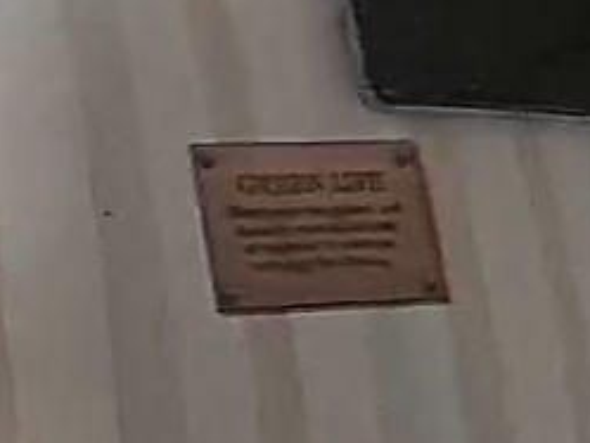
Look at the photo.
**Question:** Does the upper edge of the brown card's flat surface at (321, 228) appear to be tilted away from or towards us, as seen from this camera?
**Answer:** away

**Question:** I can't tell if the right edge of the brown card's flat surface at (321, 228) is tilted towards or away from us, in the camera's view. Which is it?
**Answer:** away

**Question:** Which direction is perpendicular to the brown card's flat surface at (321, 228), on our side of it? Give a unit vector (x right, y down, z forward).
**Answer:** [0.38, -0.39, -0.84]

